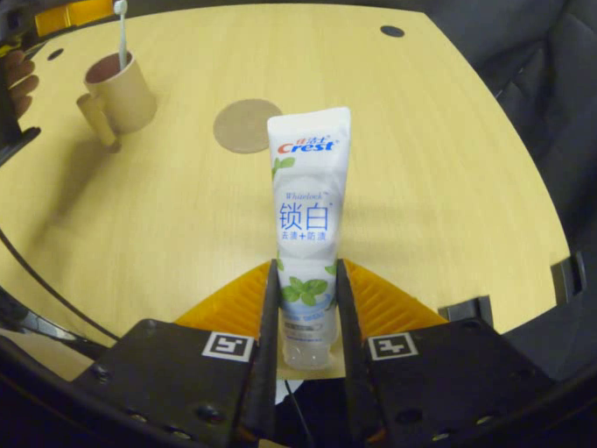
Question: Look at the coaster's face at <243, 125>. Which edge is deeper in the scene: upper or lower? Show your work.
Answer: Normal (right, down, forward): (0.01, -0.29, -0.96)
Result: The upper edge

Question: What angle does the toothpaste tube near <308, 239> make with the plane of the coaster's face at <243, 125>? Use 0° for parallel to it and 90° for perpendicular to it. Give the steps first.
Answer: Ends: upper <310, 106>; lower <307, 369>
Axis, lower to upper (right, down, forward): (0.01, -0.98, -0.19)
Other normal: (0.01, -0.29, -0.96)
Result: 28°

